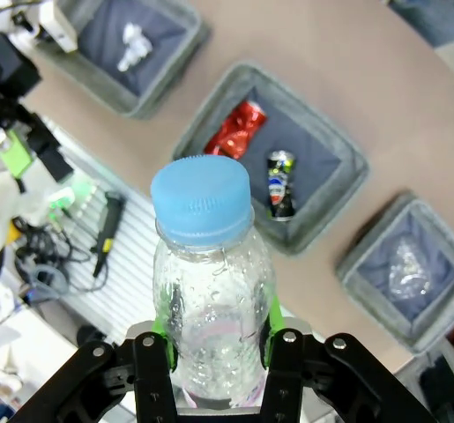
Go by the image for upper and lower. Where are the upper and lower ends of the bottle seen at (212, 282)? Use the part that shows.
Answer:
(193, 156) and (229, 409)
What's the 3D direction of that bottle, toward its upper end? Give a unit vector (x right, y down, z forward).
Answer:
(-0.11, -0.91, -0.40)
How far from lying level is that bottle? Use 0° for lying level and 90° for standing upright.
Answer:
9°
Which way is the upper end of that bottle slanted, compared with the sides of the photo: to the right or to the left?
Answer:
left
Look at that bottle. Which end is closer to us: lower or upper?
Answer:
upper
